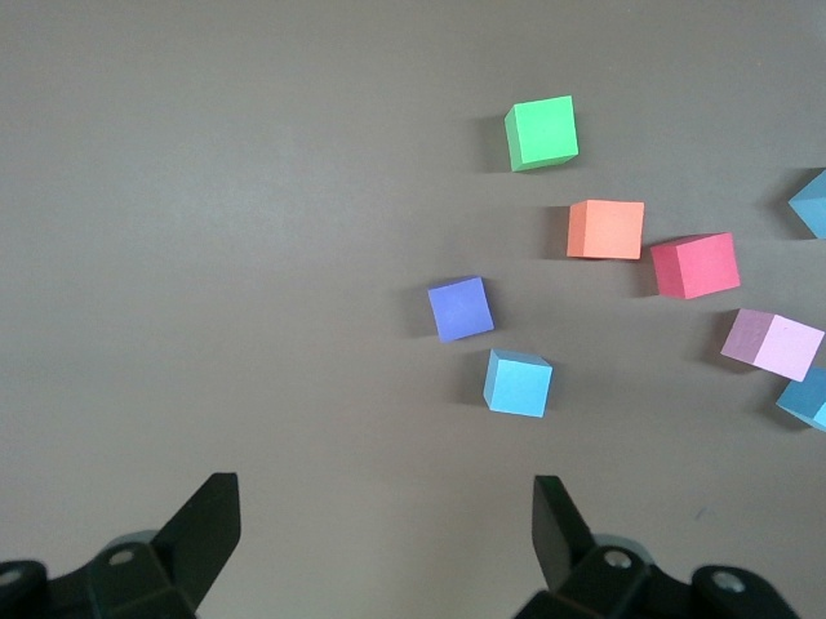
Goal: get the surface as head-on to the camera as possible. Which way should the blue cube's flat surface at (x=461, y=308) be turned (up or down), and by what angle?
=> Turn it up by 6 deg.
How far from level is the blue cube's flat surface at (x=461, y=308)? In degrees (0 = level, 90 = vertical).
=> 0 deg.
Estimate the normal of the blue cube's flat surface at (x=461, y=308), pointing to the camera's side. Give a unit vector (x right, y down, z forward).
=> [-0.01, 0.11, -0.99]
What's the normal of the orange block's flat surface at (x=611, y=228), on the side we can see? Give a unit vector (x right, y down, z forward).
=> [0.02, 0.11, -0.99]
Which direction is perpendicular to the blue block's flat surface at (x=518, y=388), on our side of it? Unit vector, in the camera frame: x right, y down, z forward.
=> [-0.01, 0.12, -0.99]
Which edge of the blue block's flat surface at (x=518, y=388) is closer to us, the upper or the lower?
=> The upper edge.
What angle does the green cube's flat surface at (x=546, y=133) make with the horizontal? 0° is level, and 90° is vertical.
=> 0 deg.
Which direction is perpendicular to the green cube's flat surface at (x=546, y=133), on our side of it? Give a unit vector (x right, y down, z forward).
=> [0.00, 0.12, -0.99]
